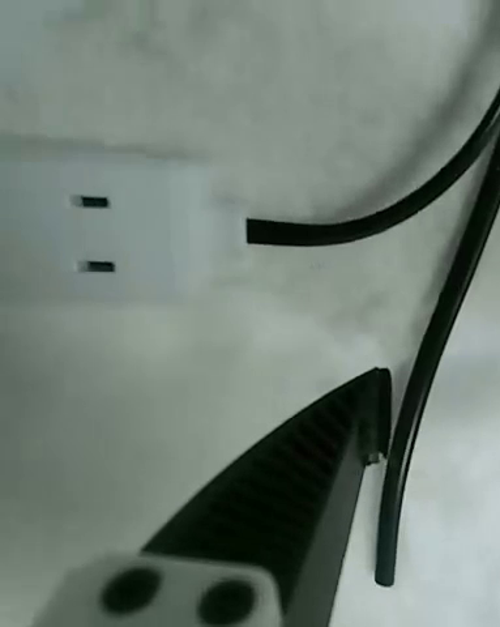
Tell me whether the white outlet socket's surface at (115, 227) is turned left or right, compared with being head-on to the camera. left
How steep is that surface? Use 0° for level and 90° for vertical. 1 deg
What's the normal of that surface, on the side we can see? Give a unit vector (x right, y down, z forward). x=-0.22, y=0.22, z=-0.95
